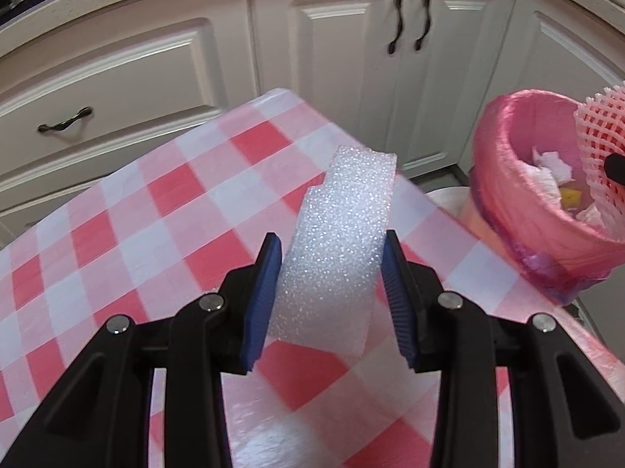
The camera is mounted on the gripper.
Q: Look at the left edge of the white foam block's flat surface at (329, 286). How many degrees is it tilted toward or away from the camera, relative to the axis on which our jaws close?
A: 1° toward
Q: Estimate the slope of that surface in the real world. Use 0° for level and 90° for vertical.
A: 21°
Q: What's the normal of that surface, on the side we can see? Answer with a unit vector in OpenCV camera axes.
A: x=-0.03, y=-0.15, z=-0.99
